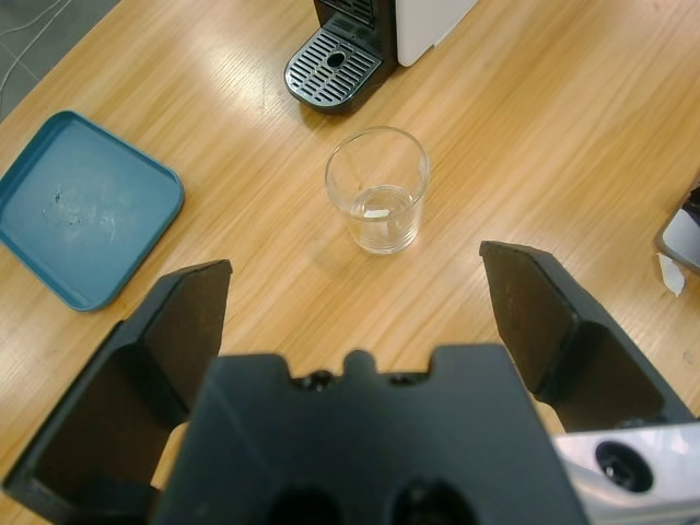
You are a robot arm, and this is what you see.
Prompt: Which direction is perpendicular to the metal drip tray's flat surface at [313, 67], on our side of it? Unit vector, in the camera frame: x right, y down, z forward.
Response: [-0.17, -0.28, -0.94]

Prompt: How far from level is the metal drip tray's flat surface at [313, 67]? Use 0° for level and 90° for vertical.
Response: 0 degrees

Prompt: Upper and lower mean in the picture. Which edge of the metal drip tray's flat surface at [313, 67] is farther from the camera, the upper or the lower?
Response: upper

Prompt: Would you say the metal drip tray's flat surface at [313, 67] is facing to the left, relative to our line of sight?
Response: yes

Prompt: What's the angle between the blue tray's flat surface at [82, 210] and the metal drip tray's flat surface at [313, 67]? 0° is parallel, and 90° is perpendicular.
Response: 0 degrees

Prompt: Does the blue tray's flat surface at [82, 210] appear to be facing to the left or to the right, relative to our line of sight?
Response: left

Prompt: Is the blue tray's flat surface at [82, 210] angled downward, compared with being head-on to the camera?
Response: no

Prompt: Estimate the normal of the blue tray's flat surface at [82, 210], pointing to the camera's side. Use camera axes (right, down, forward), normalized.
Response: [-0.17, -0.28, -0.95]

